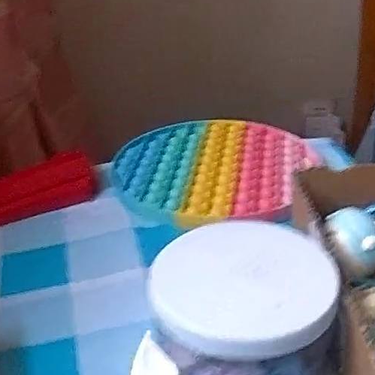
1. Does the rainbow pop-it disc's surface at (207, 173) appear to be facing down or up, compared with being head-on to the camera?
up
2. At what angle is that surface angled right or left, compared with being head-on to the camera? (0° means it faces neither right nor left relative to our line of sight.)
2° left
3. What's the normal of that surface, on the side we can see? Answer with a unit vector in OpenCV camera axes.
x=-0.04, y=-0.87, z=-0.50
